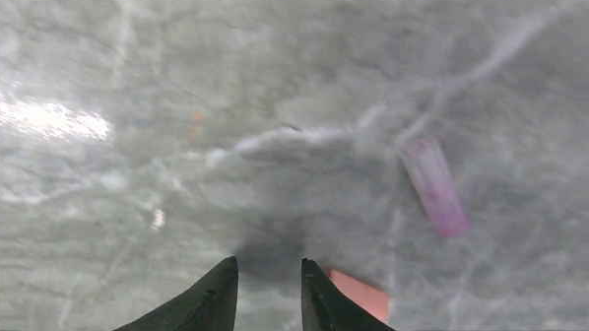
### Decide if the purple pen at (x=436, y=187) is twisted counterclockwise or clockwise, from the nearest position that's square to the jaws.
counterclockwise

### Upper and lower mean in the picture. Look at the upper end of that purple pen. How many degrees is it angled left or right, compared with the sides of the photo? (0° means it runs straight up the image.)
22 degrees left

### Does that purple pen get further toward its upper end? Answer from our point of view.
no

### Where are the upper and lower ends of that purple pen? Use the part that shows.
(x=416, y=139) and (x=455, y=235)

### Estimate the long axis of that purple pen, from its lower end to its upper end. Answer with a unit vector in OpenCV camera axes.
[-0.47, -0.83, -0.30]

